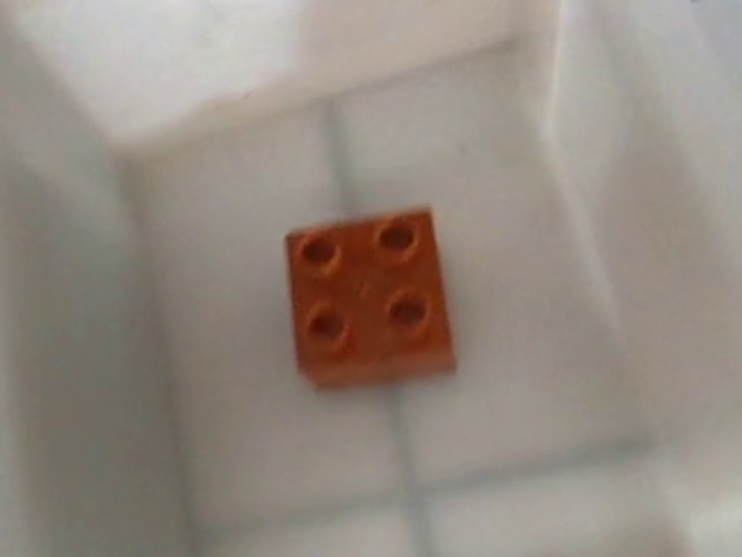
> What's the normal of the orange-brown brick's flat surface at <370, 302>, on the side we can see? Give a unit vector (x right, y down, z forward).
[-0.06, -0.31, -0.95]
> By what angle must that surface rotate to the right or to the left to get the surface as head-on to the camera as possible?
turn it 3° right
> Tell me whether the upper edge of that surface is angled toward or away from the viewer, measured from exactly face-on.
away
